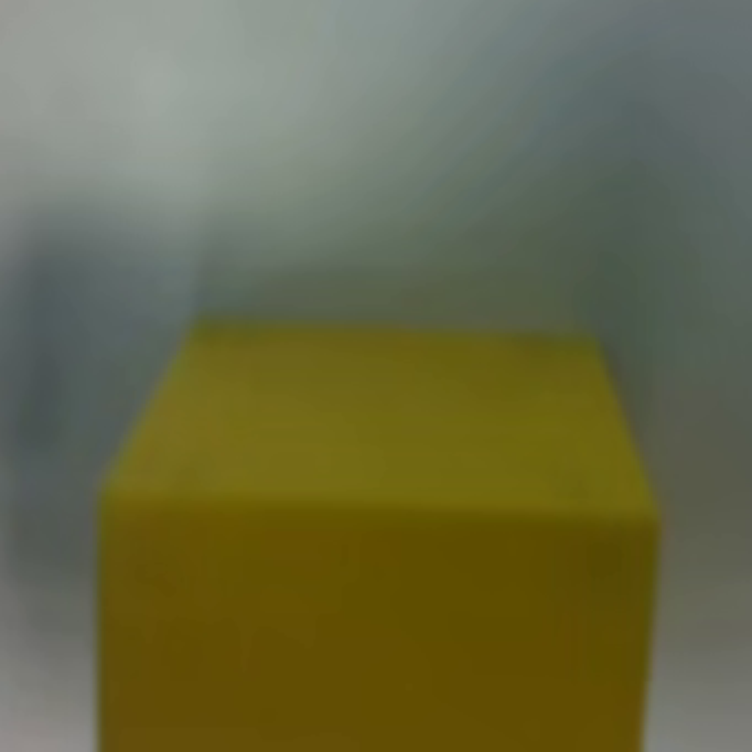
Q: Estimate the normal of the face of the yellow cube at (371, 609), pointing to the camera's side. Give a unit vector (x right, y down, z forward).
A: (0.01, 0.26, -0.96)
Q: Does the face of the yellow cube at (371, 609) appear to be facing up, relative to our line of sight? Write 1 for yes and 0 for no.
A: 0
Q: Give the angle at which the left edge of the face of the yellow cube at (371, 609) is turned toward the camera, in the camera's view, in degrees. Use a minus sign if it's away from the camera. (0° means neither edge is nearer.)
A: 0
